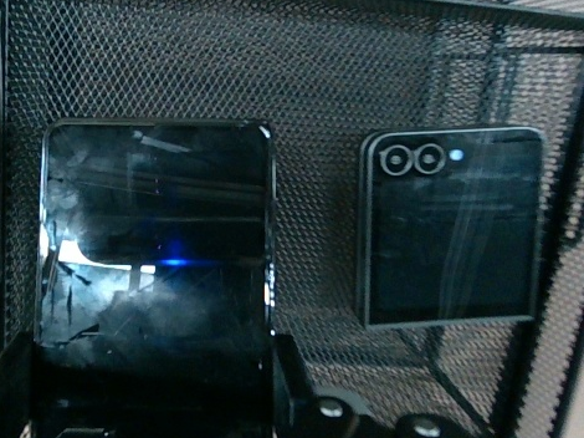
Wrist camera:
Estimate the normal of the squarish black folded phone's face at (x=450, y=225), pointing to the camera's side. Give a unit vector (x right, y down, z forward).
[0.22, 0.25, -0.94]
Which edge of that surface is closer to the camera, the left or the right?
The left edge
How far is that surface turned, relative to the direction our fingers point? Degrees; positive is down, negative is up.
3
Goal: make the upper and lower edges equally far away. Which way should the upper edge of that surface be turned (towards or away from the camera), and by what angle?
Turn it away from the camera by 17 degrees
